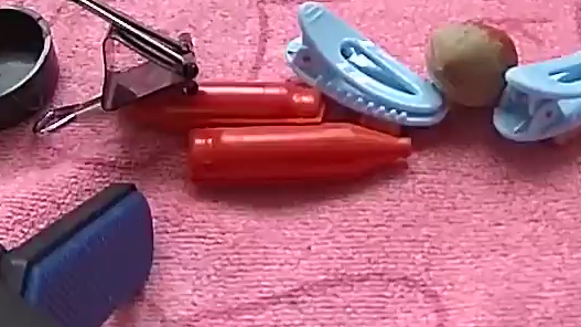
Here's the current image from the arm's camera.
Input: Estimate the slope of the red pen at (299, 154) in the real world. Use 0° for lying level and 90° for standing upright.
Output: 1 degree
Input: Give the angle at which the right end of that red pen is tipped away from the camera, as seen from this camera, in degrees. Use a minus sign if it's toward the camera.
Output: -2
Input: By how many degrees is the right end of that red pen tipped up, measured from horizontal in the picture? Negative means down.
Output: 3
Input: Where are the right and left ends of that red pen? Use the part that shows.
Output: (410, 148) and (187, 159)
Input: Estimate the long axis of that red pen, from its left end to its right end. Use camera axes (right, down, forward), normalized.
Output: (1.00, -0.05, -0.04)
